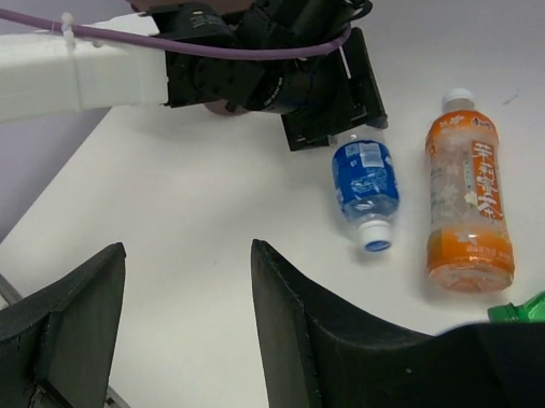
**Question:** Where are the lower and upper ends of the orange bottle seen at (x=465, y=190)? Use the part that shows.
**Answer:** (x=470, y=292) and (x=458, y=88)

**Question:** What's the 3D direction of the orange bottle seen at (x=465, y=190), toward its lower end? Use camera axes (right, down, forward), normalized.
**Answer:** (-0.17, 0.85, -0.50)

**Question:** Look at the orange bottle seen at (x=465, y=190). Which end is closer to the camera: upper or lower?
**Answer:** lower

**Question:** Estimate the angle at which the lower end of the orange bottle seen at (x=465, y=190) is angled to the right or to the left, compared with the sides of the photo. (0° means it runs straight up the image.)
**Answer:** right by 3°

